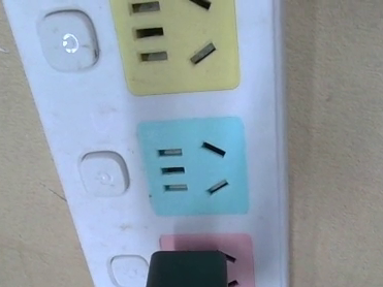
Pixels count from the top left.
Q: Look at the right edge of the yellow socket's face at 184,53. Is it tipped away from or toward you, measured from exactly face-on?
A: Toward.
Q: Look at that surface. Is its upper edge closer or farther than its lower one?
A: Closer.
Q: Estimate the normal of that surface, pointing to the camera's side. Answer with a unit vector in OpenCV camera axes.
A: x=-0.17, y=0.37, z=-0.91
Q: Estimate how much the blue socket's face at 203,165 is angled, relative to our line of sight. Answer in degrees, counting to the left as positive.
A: 9
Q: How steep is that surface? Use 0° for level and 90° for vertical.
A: 1°.
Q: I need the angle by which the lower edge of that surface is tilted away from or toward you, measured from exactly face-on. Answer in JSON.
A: {"direction": "away", "degrees": 25}
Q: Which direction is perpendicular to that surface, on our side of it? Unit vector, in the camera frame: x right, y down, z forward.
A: x=-0.17, y=0.37, z=-0.91
